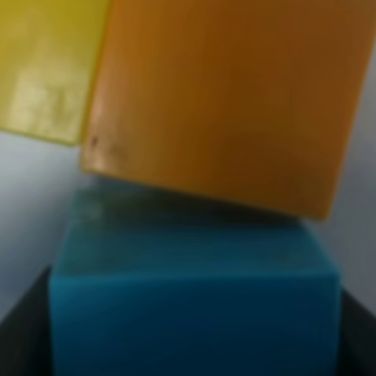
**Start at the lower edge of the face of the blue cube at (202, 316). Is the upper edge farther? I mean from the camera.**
no

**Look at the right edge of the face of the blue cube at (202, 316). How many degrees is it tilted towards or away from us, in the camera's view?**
7 deg away from us

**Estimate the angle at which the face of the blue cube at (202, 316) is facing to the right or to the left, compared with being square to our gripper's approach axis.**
0 deg

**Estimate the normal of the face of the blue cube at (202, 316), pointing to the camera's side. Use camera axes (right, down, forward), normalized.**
(0.09, 0.23, -0.97)

